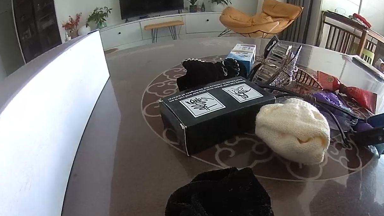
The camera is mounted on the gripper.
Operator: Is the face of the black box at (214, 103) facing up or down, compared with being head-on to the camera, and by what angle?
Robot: Up by 57 degrees
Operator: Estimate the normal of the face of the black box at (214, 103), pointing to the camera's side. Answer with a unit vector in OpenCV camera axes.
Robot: [-0.04, -0.82, -0.57]
